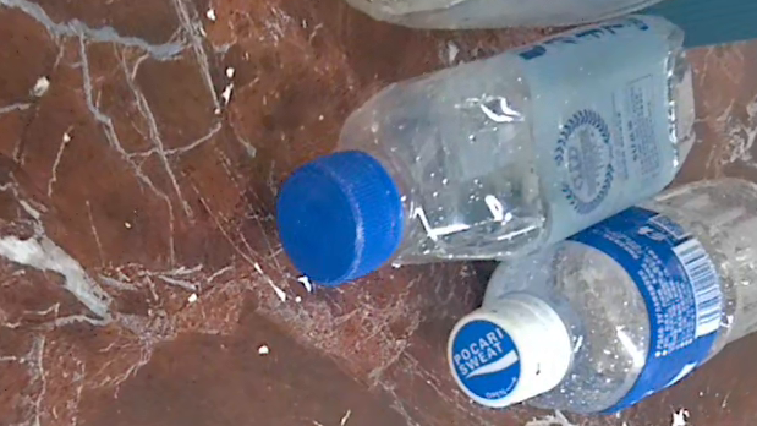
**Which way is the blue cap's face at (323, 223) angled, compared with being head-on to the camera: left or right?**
Left.

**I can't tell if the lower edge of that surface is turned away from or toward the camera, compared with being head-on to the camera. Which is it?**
Away from the camera.

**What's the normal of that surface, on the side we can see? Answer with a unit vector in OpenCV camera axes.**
x=-0.62, y=0.22, z=-0.75

